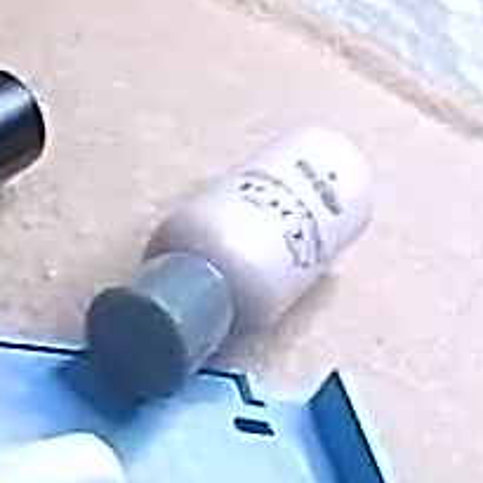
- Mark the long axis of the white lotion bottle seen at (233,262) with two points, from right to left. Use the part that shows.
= (360,151) and (103,373)
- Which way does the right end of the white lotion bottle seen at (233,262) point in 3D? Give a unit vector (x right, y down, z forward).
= [0.46, -0.39, 0.80]
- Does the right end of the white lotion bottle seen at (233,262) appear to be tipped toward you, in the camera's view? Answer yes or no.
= no
